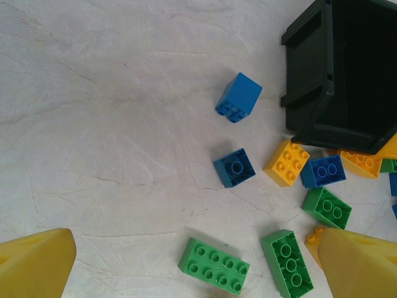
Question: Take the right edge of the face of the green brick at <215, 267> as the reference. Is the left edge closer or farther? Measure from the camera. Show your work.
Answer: Normal (right, down, forward): [0.31, -0.20, -0.93]
Result: Closer

